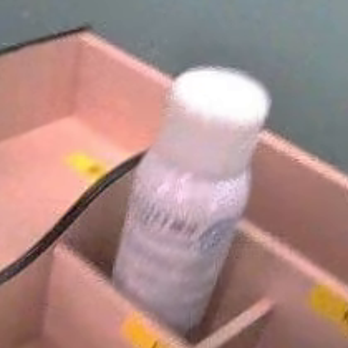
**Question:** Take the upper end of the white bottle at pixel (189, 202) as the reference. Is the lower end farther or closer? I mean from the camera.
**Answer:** farther

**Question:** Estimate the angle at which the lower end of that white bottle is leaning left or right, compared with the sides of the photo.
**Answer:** left by 17 degrees

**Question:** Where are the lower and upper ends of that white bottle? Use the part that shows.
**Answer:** (150, 324) and (230, 69)

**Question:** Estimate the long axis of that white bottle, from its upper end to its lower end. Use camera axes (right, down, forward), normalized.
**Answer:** [-0.23, 0.86, 0.45]

